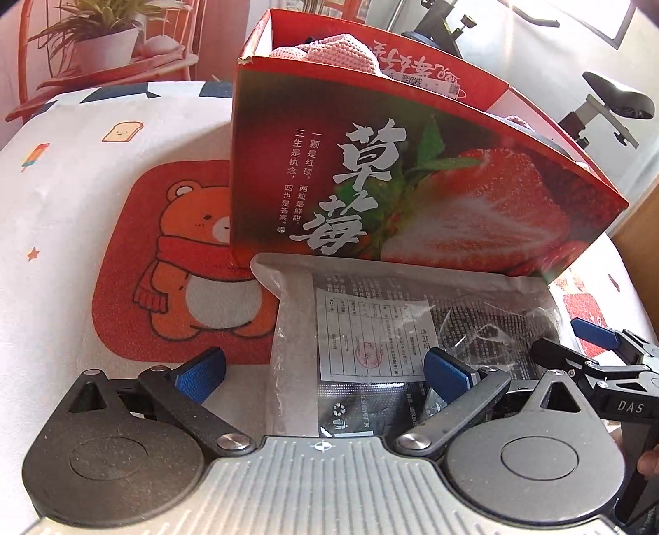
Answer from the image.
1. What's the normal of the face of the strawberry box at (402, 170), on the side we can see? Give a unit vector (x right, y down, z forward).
[0.10, 0.80, -0.59]
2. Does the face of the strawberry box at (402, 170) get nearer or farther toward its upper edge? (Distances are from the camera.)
nearer
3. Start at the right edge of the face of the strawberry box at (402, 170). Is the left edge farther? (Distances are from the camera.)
no
